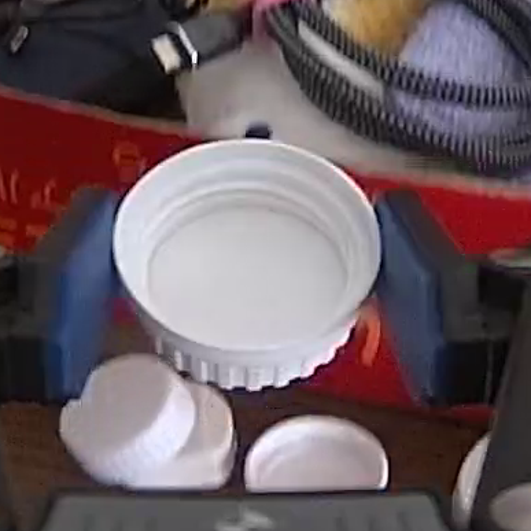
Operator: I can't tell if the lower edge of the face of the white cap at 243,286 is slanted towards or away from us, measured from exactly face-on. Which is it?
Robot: Towards.
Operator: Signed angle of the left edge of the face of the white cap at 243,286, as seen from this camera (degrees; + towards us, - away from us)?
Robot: 1
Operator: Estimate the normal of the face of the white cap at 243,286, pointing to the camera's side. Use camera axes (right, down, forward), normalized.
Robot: (0.03, -0.62, -0.79)
